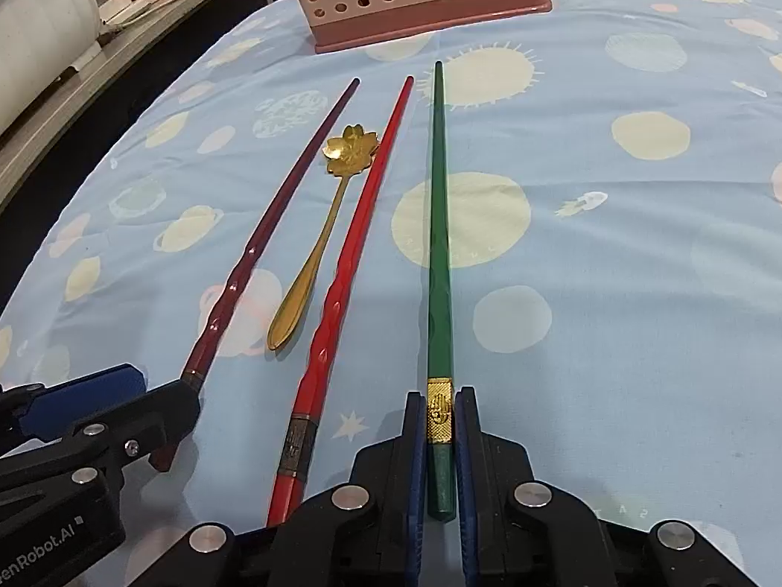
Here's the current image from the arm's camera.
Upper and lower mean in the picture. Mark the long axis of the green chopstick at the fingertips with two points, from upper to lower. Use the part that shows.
x=438, y=61 and x=440, y=521

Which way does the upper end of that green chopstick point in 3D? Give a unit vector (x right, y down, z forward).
[0.06, -0.79, 0.61]

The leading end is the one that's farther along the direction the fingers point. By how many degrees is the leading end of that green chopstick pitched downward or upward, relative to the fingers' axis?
37 degrees up

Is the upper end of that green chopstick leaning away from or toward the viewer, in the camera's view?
away

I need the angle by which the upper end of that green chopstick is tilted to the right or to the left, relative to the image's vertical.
0 degrees

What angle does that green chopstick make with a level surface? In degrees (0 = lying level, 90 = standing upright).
2 degrees

